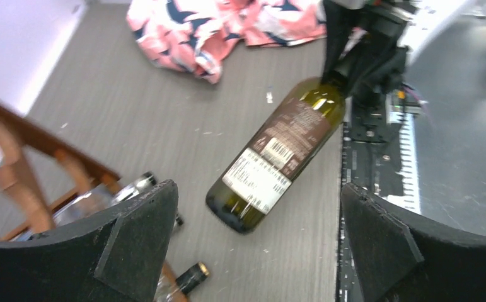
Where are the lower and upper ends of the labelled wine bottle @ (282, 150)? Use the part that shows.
(224, 222) and (341, 75)
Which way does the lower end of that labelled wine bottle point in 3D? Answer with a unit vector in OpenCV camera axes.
[-0.63, 0.78, -0.05]
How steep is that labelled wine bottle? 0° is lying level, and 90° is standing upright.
11°
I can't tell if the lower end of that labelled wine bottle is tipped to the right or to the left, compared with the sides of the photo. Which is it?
left
